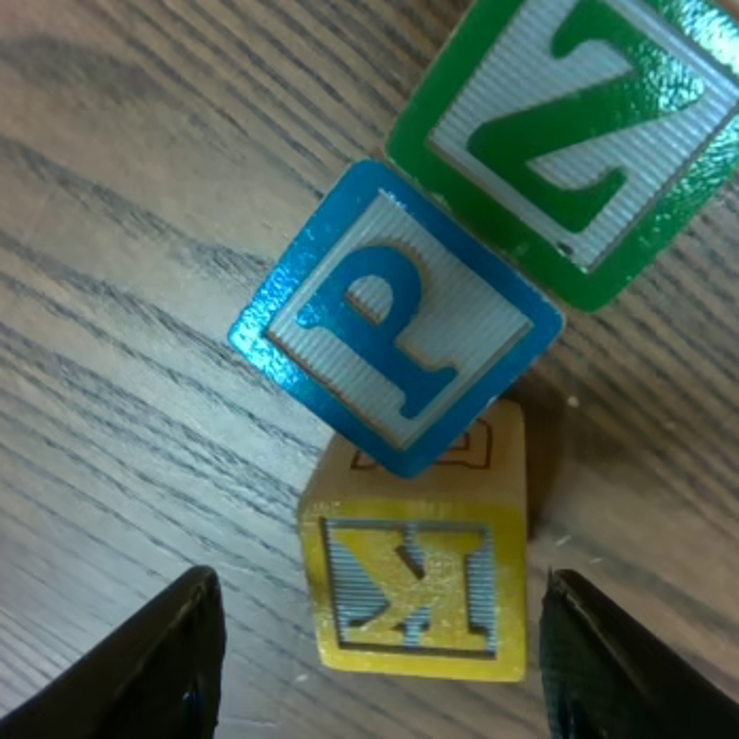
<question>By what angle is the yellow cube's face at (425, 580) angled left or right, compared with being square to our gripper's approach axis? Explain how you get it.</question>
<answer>Normal (right, down, forward): (-0.18, 0.38, -0.91)
Fingers: (0.02, -0.44, 0.90)
Result: Left by 10°.</answer>
